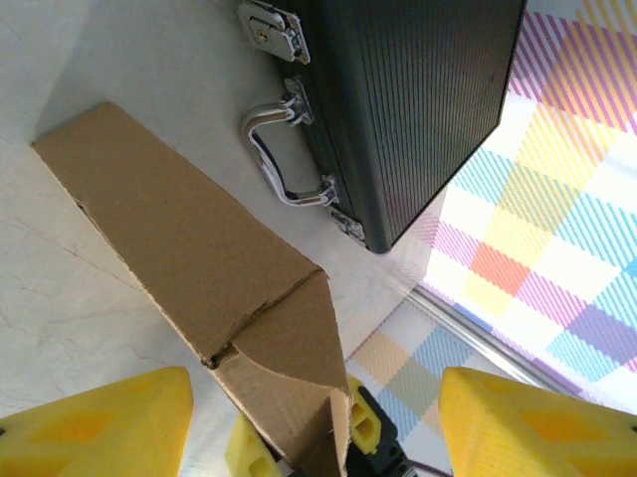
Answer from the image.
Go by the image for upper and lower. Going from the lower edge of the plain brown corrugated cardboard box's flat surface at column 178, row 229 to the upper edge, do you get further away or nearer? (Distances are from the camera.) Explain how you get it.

Normal (right, down, forward): (-0.08, -0.60, -0.80)
Result: further away

